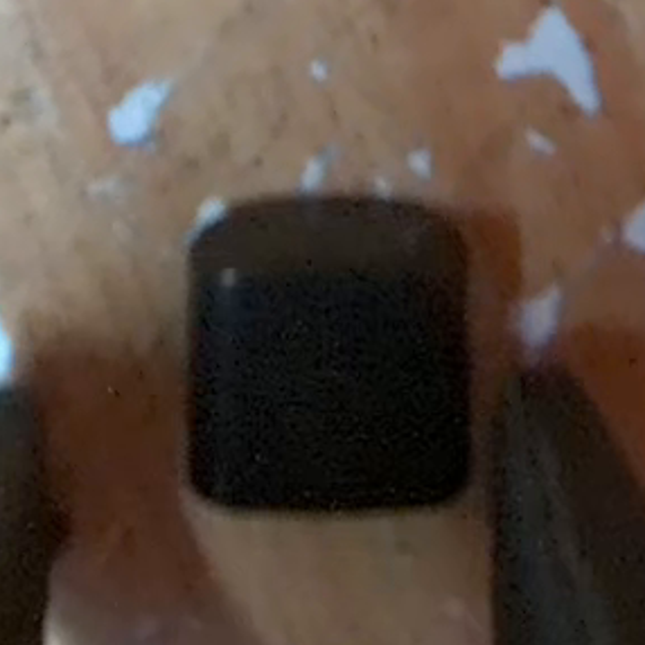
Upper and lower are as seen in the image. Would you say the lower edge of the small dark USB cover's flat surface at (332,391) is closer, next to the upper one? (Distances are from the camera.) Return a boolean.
False
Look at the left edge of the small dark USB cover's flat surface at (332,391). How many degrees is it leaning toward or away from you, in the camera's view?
1° toward.
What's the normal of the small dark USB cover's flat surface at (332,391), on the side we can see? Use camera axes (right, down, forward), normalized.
(0.00, 0.51, -0.86)
